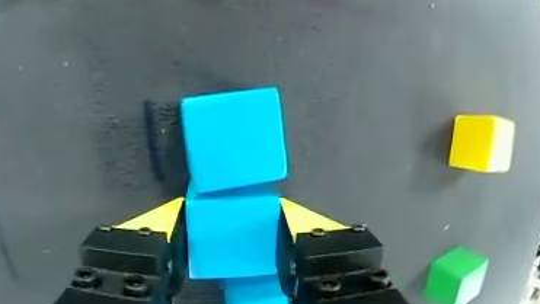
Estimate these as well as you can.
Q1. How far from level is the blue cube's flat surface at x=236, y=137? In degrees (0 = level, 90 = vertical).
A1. 1°

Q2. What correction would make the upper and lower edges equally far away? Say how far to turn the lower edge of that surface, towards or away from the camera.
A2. Turn it 7° towards the camera

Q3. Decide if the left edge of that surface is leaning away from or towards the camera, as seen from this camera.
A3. Towards

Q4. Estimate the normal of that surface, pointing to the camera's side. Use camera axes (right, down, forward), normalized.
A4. (0.29, 0.17, -0.94)

